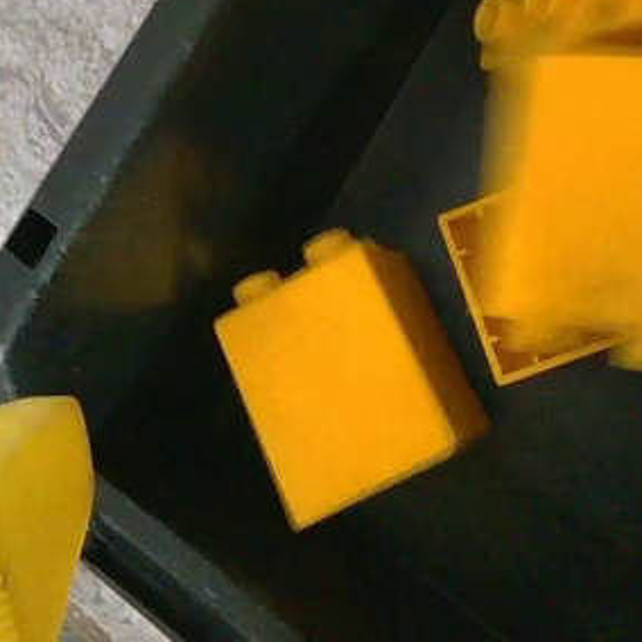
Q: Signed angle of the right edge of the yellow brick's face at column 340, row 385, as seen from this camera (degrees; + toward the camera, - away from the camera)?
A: 19
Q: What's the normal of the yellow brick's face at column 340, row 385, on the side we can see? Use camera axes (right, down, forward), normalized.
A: [-0.35, -0.05, -0.94]
